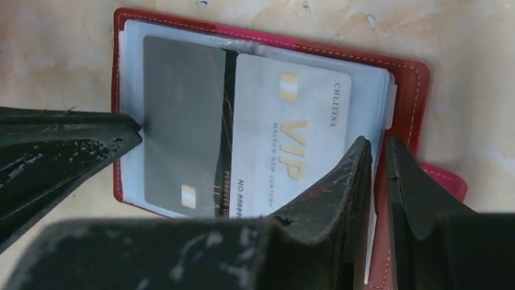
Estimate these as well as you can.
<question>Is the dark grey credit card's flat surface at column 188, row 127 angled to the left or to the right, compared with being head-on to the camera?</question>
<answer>to the left</answer>
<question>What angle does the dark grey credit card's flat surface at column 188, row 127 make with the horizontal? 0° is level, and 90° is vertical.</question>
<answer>0°</answer>
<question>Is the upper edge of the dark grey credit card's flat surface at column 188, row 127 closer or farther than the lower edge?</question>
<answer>closer</answer>
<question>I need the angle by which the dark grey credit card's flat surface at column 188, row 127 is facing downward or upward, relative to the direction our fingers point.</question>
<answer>upward by 42°</answer>
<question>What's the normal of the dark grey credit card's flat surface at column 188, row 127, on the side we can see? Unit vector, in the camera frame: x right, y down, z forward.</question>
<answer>(-0.55, 0.25, -0.79)</answer>
